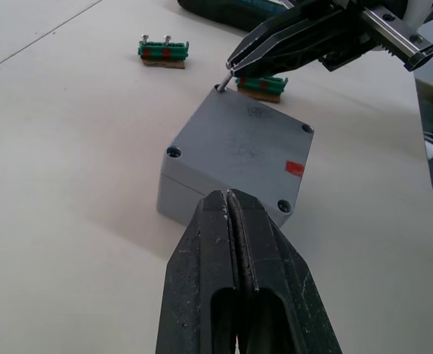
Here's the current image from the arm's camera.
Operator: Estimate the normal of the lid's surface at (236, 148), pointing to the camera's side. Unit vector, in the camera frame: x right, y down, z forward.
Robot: x=0.26, y=-0.56, z=-0.79
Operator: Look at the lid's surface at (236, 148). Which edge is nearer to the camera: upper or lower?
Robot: lower
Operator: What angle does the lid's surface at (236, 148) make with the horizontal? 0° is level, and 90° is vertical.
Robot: 1 deg
